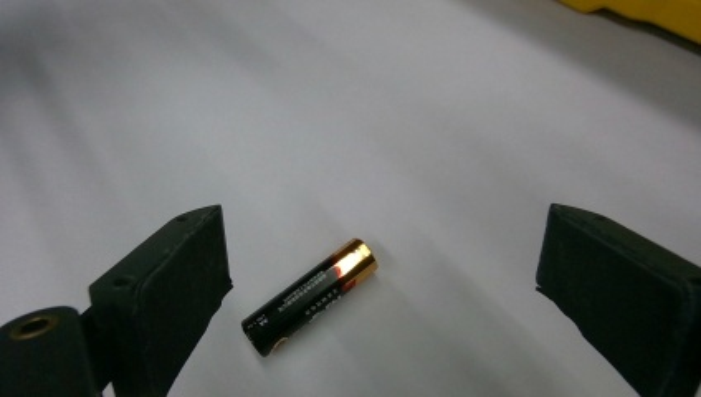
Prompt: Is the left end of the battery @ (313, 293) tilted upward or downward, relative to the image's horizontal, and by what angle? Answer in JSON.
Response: {"direction": "down", "degrees": 38}

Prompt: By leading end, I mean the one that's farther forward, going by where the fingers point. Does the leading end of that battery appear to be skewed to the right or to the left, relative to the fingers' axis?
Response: Right.

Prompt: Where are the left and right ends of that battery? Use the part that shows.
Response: (250, 341) and (370, 249)

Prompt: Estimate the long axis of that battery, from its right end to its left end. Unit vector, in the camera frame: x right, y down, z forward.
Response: [-0.78, 0.55, -0.30]

